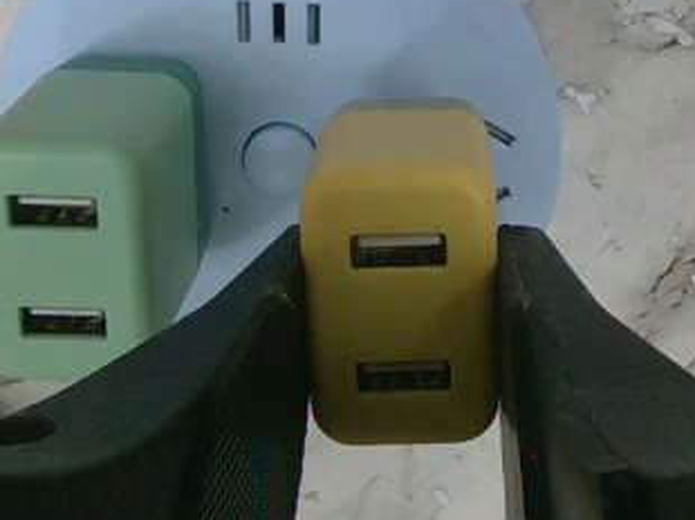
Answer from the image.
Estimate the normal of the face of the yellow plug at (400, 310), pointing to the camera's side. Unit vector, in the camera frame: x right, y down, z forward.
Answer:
[-0.12, 0.34, -0.93]
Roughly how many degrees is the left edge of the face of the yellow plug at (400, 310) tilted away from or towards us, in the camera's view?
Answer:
away by 4°
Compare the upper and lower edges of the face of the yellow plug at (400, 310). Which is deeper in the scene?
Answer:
lower
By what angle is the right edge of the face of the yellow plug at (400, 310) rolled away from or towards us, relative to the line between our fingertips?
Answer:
towards by 1°
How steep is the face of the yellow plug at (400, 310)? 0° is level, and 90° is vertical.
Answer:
8°
